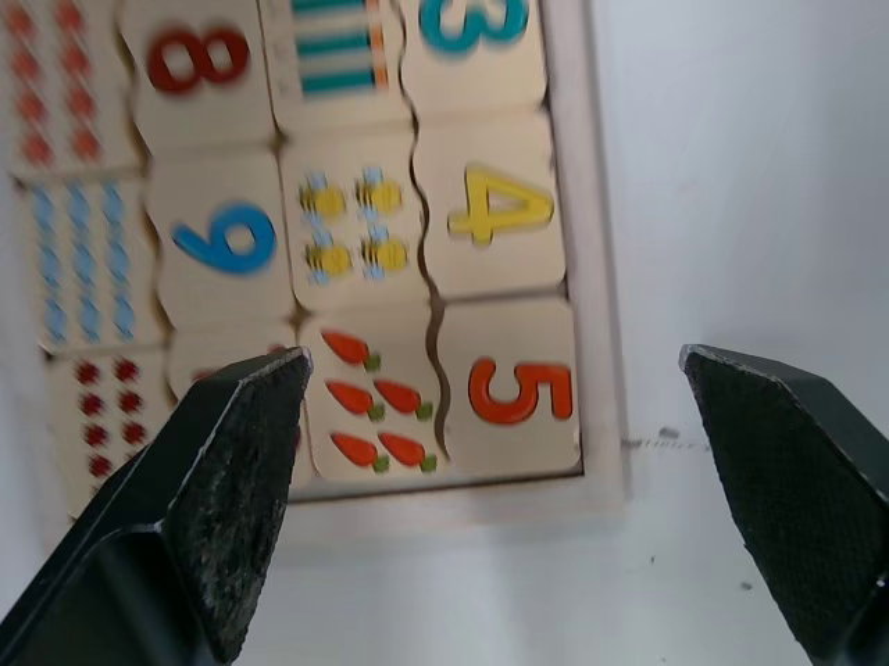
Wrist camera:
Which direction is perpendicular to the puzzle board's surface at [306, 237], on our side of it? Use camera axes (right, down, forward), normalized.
(-0.04, 0.10, -0.99)
